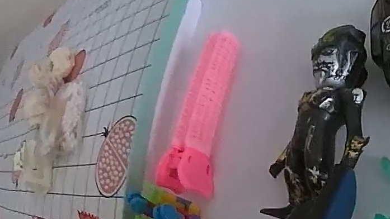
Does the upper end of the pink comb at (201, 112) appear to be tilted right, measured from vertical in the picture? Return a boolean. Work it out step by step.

Ends: upper (229, 32); lower (181, 195)
Result: true

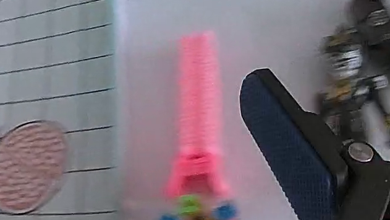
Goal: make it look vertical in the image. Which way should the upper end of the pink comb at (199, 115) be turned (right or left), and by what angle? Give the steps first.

Ends: upper (198, 32); lower (196, 197)
Result: 0°

